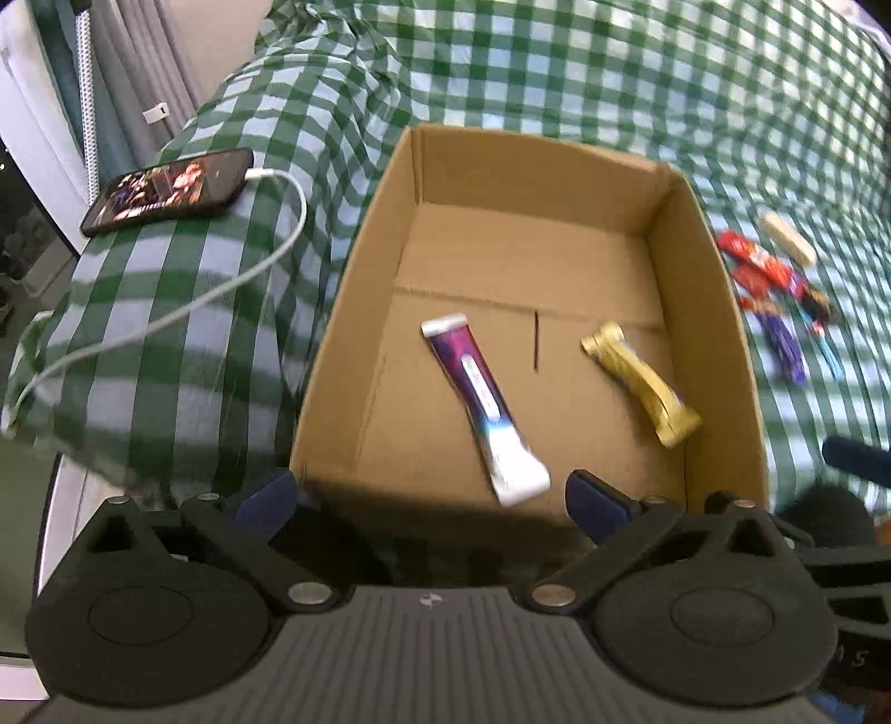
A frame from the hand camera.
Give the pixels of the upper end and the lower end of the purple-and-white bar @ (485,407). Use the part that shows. (441,314) and (527,501)
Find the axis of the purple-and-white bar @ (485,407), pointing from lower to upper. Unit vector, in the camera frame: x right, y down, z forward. (-0.36, -0.81, 0.47)
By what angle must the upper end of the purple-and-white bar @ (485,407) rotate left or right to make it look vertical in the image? turn it 25° right
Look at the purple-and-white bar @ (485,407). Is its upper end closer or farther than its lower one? farther
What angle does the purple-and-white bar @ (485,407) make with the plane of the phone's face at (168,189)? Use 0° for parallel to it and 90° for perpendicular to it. 3°
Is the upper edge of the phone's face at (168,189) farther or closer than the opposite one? farther
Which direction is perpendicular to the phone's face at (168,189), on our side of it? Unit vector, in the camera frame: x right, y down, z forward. (0.08, -0.48, -0.87)
